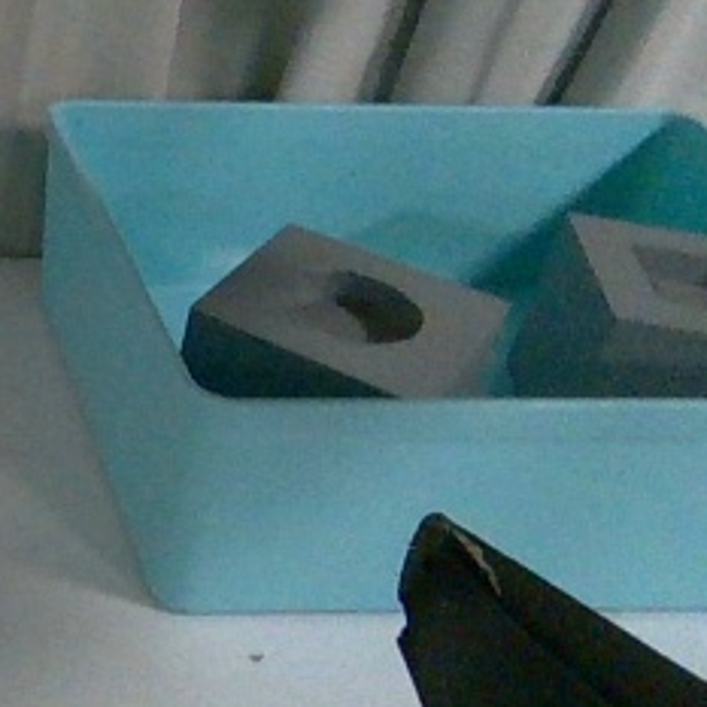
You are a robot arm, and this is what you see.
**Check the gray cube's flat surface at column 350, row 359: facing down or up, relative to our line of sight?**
Up

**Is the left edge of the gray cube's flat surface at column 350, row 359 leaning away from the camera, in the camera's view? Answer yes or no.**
No

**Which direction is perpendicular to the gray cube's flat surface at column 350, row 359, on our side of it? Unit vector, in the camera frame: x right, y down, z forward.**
x=0.26, y=-0.80, z=-0.54

